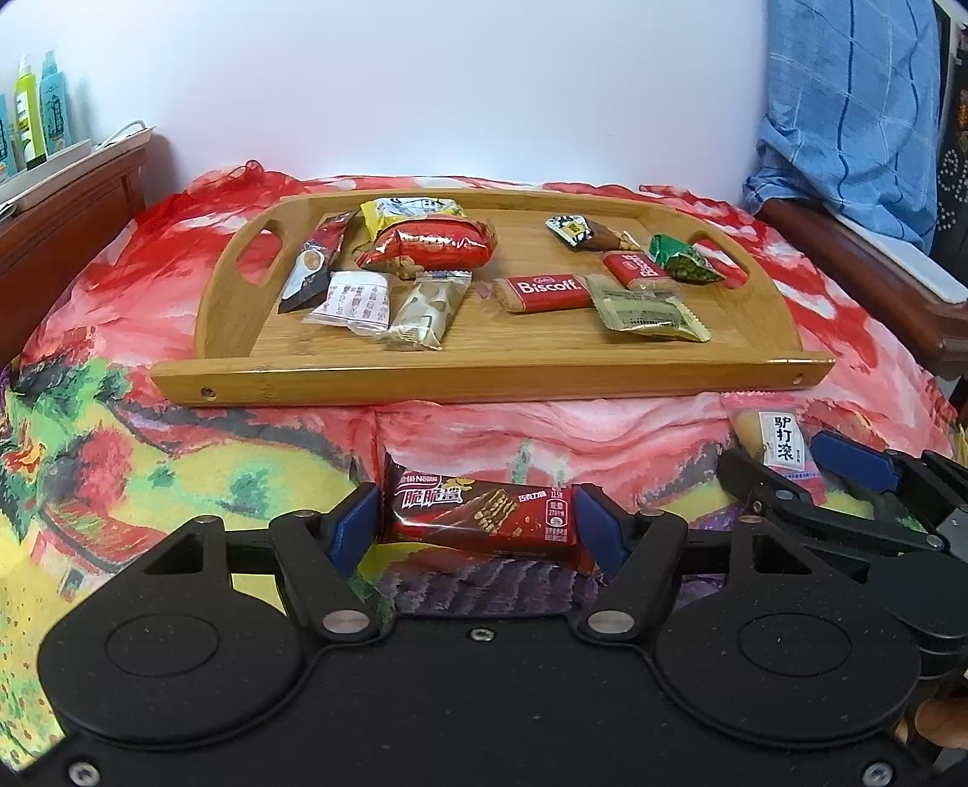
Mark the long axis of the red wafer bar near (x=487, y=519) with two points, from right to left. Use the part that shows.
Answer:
(x=598, y=534) and (x=378, y=499)
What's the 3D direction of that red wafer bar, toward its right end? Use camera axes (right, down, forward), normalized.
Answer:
x=0.99, y=0.17, z=-0.01
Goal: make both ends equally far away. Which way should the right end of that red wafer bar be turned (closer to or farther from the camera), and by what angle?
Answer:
turn it 3° closer to the camera
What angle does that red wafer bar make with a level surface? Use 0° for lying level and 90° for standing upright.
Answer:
5°
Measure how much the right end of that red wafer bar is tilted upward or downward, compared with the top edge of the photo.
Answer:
9° down
